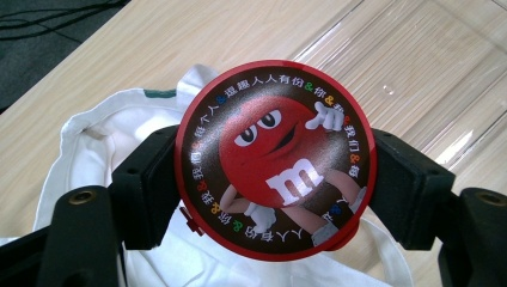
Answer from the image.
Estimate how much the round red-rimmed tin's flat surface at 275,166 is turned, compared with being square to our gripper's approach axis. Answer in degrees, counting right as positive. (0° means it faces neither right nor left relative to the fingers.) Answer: -2
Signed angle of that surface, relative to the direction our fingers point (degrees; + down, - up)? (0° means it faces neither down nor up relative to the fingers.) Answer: -20
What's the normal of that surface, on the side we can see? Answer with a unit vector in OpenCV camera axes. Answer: x=-0.03, y=-0.04, z=-1.00
